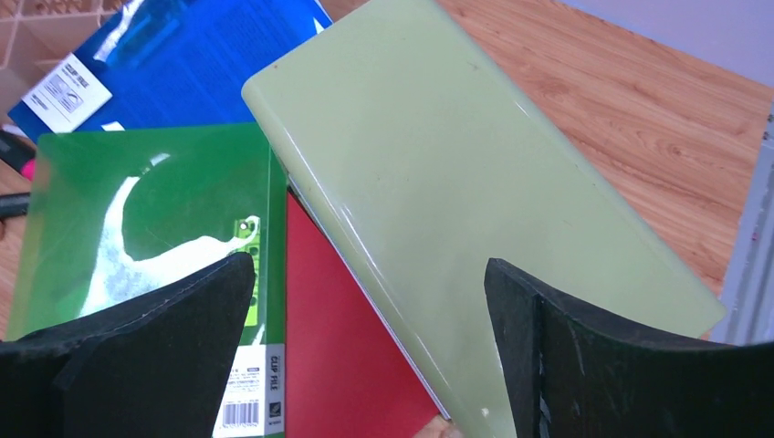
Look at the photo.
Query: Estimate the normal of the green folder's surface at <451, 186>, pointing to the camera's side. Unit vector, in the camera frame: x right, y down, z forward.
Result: (-0.12, -0.22, -0.97)
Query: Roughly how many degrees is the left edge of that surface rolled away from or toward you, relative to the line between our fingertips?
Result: away by 7°
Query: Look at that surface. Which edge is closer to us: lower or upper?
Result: lower
